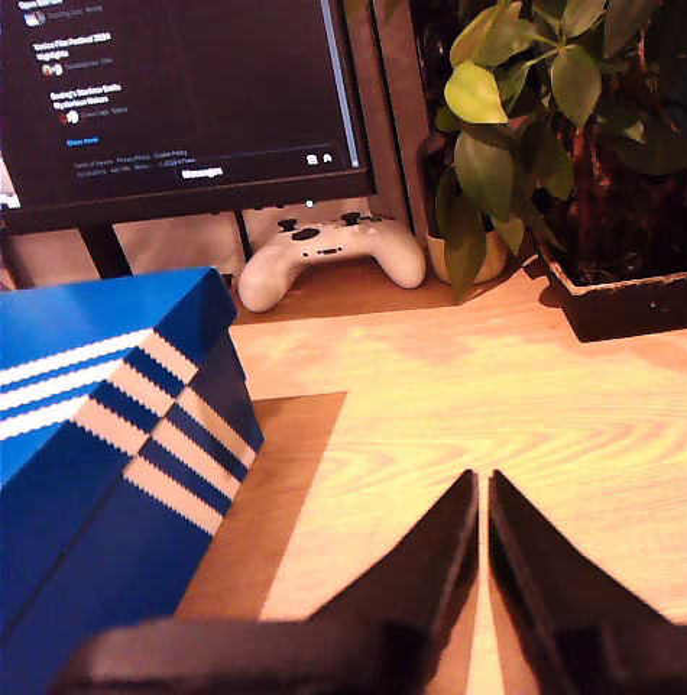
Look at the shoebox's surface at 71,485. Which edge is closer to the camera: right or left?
the left edge
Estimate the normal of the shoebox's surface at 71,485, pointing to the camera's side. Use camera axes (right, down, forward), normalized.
(0.97, -0.01, -0.23)
